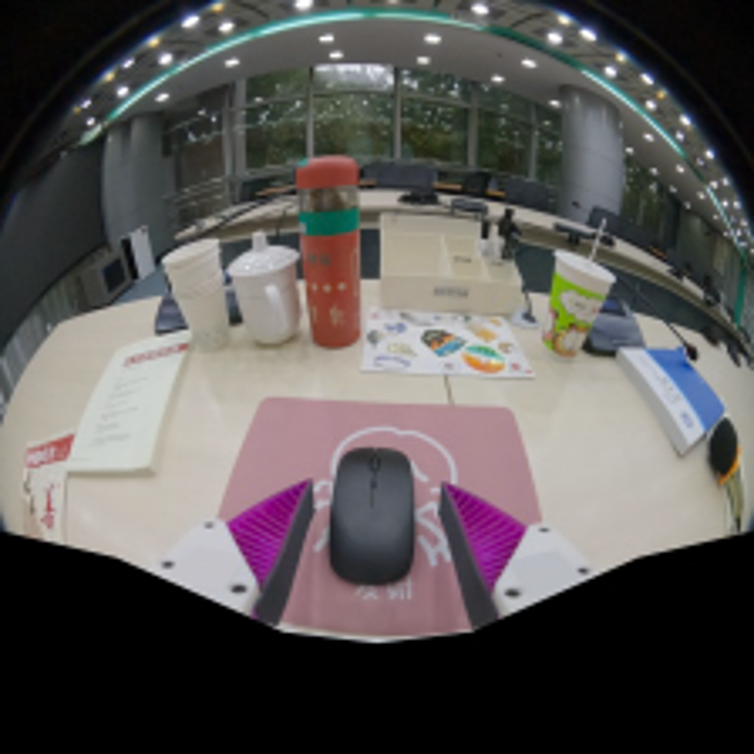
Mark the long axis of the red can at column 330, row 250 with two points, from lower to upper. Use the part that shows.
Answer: column 337, row 346 and column 326, row 156
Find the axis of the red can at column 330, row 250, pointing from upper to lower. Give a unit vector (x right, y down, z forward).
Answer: x=0.00, y=0.78, z=0.63
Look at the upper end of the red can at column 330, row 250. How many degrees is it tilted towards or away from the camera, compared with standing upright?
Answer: away from the camera by 3°
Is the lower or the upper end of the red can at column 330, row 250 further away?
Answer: the lower end
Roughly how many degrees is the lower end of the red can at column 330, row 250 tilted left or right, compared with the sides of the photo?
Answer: right by 3°
